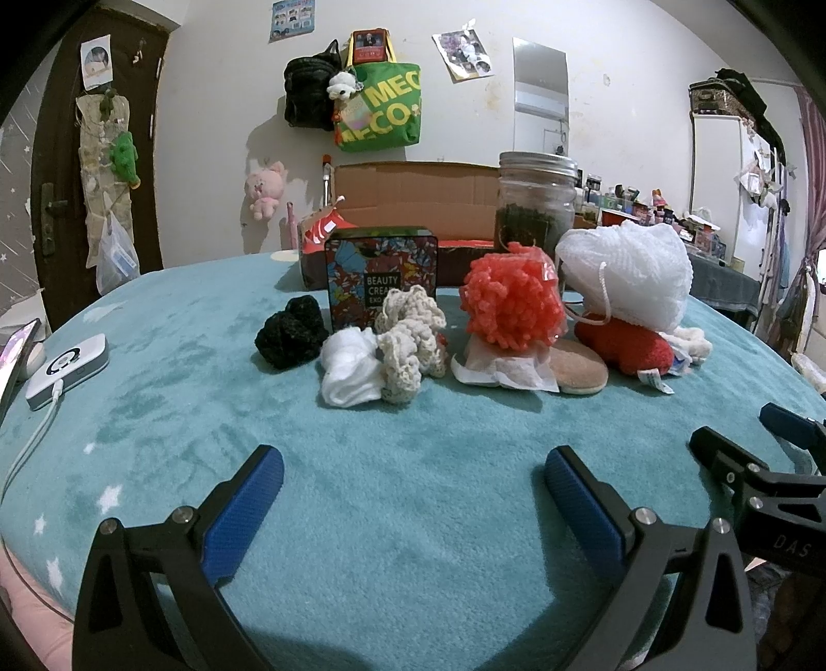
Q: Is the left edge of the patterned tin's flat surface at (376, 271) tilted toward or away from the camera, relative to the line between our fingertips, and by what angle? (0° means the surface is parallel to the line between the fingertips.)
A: 6° toward
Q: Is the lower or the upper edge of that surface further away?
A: Lower
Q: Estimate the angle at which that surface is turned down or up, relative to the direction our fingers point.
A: 17° down
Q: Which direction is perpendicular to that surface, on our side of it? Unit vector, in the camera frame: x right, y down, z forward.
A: [0.12, 0.47, -0.87]
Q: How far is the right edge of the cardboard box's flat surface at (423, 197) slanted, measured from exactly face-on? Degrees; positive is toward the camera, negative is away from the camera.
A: -7
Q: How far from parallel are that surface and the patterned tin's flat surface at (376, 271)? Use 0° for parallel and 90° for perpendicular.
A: 3°
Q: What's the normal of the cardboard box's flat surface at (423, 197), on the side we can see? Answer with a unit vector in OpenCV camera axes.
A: [0.10, 0.43, -0.90]
